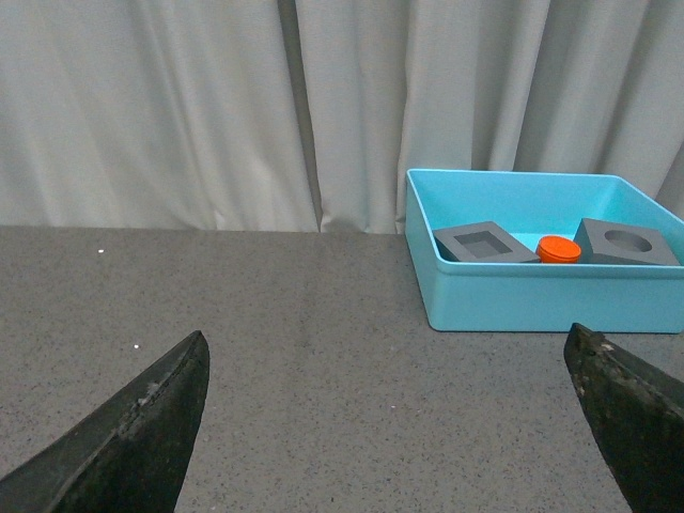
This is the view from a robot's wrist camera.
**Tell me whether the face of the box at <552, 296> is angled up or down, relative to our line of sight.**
Down

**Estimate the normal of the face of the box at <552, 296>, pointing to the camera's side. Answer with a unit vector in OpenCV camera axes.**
x=0.02, y=0.65, z=-0.76

